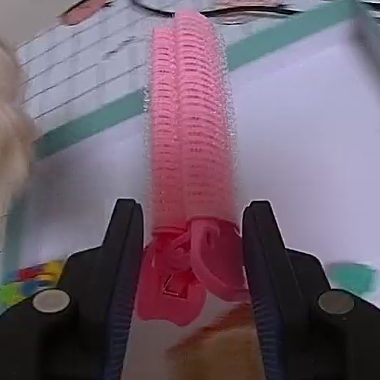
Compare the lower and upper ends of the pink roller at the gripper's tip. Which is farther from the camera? Upper
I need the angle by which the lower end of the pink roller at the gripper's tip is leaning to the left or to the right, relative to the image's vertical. 1 deg right
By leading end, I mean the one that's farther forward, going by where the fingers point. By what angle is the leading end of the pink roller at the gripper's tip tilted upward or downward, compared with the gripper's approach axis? 36 deg up
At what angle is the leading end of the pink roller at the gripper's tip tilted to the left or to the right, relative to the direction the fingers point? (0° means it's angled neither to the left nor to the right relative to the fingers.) 0 deg
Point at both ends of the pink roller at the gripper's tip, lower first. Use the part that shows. (x=194, y=324) and (x=189, y=12)
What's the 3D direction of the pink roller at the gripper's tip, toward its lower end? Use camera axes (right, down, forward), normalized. (0.01, 0.89, -0.46)
